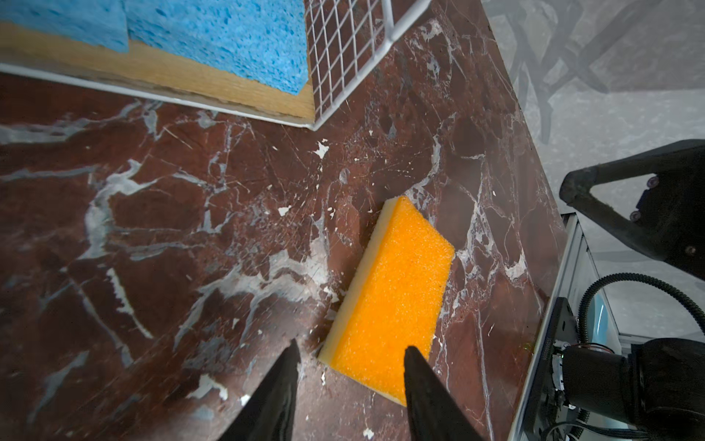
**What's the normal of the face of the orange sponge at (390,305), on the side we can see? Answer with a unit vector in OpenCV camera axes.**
x=0.56, y=-0.16, z=-0.81

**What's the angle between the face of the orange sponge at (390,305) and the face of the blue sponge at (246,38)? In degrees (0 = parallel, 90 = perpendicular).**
1°

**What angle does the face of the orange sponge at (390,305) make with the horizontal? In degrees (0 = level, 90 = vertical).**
1°

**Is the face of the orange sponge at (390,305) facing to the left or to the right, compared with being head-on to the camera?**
to the right

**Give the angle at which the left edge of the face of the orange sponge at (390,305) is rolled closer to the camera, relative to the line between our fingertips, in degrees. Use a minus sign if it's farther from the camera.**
33

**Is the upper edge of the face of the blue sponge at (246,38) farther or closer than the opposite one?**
farther

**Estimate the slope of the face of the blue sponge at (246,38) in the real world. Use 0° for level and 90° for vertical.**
1°

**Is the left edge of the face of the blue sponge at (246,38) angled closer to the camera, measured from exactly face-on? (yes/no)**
yes

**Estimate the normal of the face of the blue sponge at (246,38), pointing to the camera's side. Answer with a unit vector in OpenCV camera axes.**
x=0.57, y=-0.15, z=-0.81

